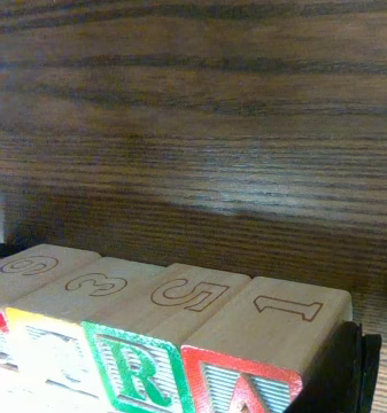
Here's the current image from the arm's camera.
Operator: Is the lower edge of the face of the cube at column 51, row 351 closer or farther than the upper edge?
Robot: farther
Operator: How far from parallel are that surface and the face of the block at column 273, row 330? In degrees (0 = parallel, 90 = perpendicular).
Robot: 89 degrees
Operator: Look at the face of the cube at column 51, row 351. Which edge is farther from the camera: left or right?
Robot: left
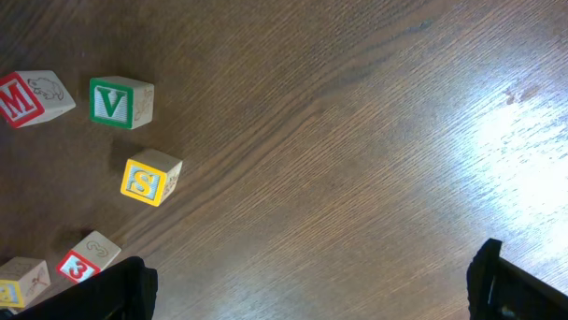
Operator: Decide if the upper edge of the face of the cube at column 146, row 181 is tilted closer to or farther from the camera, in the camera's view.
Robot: closer
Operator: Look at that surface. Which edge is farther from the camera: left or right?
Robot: left
